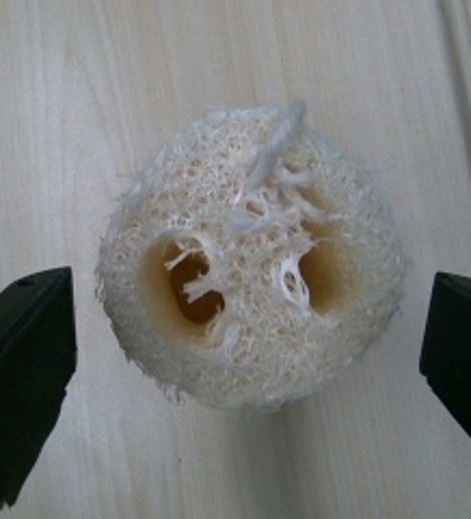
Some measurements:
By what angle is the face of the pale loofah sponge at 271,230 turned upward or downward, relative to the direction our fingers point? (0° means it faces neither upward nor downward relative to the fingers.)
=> Up by 9°.
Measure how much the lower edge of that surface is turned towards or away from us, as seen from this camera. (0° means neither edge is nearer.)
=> Away by 6°.
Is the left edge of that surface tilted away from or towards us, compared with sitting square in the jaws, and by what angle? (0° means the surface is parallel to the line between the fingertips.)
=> Away by 6°.
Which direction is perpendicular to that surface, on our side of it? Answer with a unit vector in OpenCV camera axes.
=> (-0.02, 0.16, -0.99)
